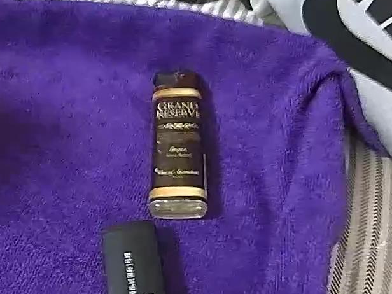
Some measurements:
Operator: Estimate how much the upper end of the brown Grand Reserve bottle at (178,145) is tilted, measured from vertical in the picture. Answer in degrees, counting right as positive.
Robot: -3
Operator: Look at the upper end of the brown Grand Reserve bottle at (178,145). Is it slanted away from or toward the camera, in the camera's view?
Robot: Away
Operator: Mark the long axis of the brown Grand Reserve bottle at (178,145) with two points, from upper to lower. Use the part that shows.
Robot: (173,72) and (181,219)
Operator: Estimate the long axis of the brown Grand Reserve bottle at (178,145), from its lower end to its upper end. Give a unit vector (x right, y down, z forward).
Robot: x=-0.06, y=-0.78, z=0.63
